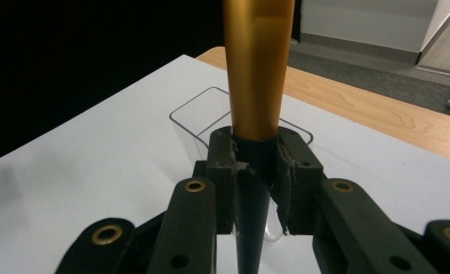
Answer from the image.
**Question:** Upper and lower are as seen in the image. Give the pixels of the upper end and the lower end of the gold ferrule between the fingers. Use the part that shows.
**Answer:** (260, 0) and (254, 140)

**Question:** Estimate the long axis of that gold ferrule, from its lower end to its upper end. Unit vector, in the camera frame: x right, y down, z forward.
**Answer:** x=-0.03, y=-0.83, z=-0.56

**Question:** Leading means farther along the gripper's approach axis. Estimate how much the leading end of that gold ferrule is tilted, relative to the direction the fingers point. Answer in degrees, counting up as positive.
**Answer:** -73

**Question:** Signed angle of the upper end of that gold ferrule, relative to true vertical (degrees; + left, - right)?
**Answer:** -9

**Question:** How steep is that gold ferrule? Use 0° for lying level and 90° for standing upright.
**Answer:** 76°

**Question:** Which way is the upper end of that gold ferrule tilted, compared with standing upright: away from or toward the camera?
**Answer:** away

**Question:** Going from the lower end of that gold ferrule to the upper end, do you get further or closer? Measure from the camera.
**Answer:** closer

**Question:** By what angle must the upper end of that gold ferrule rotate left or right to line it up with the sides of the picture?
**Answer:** turn it 2° left

